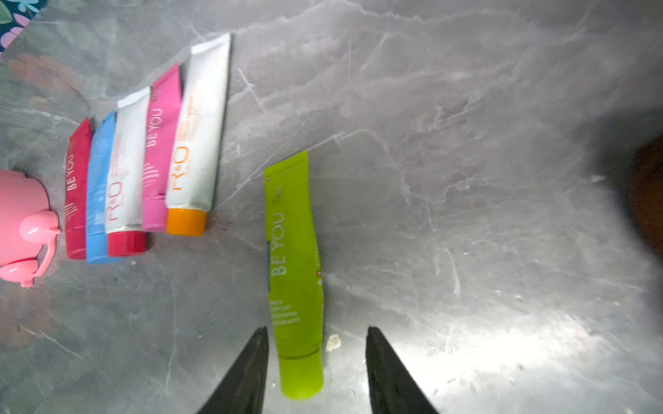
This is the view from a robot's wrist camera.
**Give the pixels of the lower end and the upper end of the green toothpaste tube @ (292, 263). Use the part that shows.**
(302, 399) and (284, 152)

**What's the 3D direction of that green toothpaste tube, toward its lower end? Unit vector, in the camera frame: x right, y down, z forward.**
x=0.12, y=0.97, z=-0.20

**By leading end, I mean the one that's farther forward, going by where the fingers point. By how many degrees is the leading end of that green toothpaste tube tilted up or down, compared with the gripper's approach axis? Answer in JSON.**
{"direction": "up", "degrees": 52}

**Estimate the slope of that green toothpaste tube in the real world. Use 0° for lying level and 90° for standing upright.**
4°.

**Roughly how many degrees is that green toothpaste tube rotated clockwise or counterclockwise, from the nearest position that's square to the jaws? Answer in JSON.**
{"direction": "counterclockwise", "degrees": 8}

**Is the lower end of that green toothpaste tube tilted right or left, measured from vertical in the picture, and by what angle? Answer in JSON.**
{"direction": "right", "degrees": 4}

